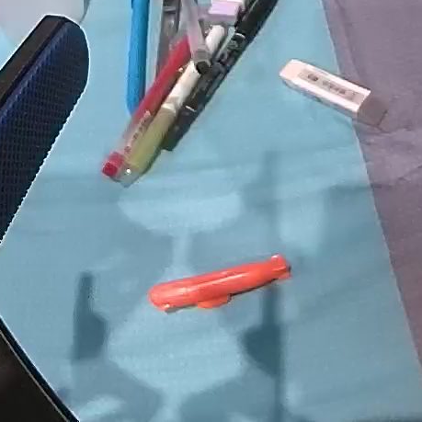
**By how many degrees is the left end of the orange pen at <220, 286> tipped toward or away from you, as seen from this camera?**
Away by 6 degrees

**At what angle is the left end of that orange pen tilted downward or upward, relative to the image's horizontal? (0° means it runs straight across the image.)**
Down by 14 degrees

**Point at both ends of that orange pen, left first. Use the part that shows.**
<149, 302> and <289, 266>

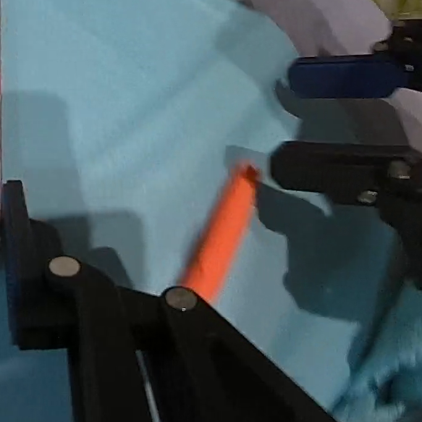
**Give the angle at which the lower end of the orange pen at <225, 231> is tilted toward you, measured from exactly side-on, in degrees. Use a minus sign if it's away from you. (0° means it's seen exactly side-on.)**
28

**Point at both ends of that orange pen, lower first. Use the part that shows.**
<194, 297> and <249, 163>

